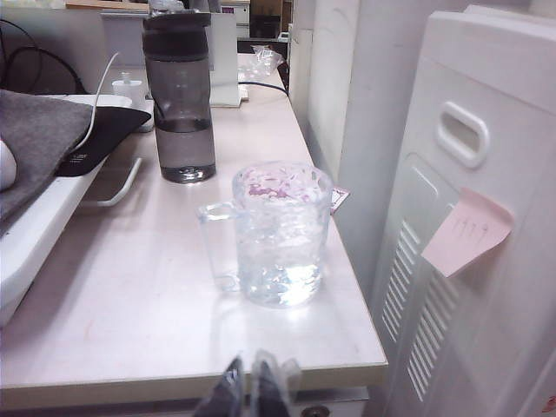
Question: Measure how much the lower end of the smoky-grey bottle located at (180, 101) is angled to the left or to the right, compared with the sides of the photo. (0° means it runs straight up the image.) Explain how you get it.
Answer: Ends: lower (190, 182); upper (169, 10)
Result: Right by 7°.

